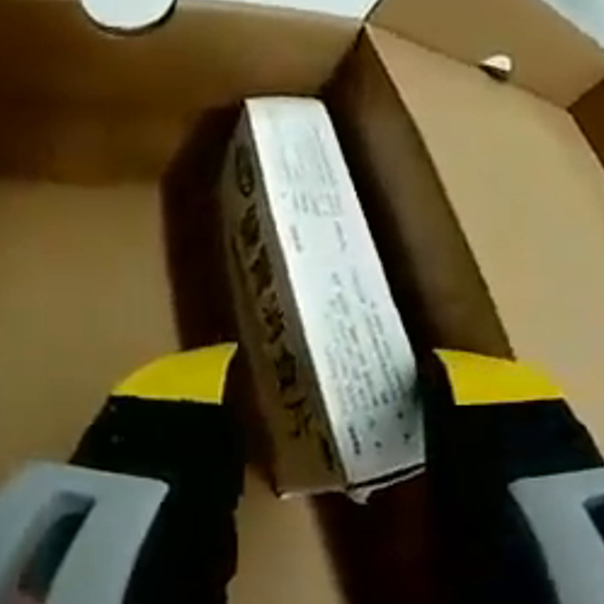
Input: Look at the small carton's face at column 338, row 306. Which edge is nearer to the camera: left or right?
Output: the left edge
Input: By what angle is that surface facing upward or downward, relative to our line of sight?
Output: upward by 23°
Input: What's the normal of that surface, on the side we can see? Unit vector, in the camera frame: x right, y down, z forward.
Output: [0.30, -0.37, -0.88]
